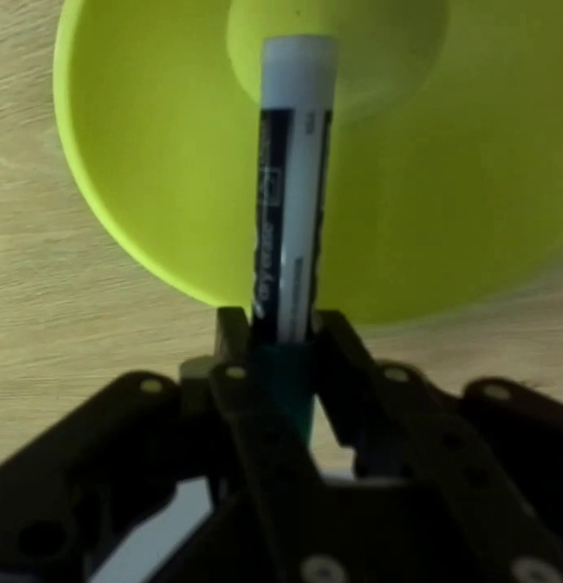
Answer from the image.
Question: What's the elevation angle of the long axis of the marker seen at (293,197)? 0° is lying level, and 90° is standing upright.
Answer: 29°

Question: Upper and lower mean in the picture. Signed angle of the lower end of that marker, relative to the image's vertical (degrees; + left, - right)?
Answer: 5

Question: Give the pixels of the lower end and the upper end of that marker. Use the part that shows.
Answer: (280,344) and (307,35)

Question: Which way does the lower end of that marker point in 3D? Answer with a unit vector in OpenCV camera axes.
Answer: (-0.08, 0.96, 0.28)

